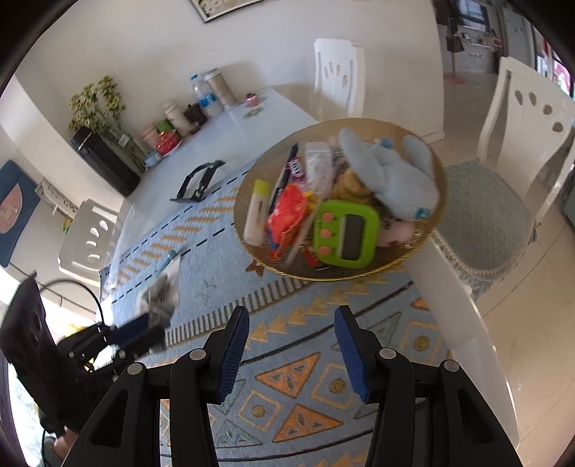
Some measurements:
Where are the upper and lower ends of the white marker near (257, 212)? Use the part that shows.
(262, 179) and (253, 246)

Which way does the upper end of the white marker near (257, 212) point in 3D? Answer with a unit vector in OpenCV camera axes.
x=0.00, y=-0.76, z=0.65

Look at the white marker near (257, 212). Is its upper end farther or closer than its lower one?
Farther

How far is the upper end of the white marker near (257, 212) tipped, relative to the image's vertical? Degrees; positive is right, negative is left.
8

